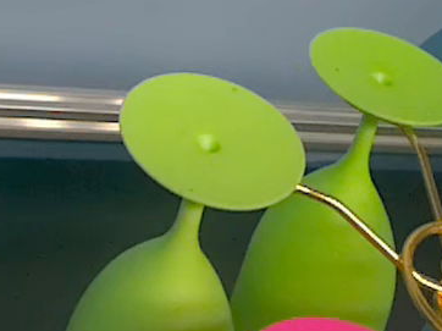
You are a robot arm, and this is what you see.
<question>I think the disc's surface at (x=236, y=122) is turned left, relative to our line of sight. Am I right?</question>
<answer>no</answer>
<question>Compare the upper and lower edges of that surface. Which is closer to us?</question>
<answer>lower</answer>
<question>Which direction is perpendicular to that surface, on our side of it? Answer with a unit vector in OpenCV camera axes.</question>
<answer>[0.26, -0.74, -0.62]</answer>
